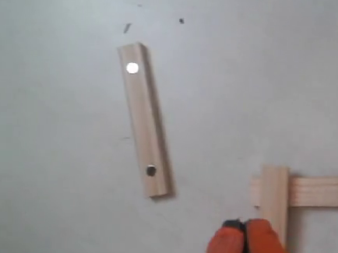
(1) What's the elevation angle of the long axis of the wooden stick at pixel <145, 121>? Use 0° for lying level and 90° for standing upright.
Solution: 0°
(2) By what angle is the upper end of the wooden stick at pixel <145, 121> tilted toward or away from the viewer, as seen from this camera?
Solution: away from the viewer by 11°
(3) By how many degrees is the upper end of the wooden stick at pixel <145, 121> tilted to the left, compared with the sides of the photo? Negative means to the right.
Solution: 11
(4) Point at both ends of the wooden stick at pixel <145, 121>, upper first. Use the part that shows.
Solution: <131, 43> and <159, 195>
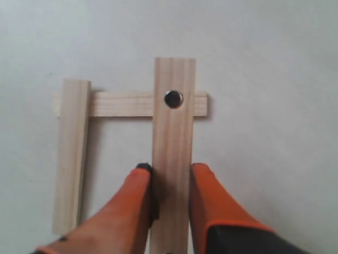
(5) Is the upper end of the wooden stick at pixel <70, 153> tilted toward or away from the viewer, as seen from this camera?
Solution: toward the viewer
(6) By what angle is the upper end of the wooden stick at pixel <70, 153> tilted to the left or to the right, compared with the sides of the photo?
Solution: to the right by 4°
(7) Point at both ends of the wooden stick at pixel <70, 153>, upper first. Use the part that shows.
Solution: <75, 79> and <65, 234>
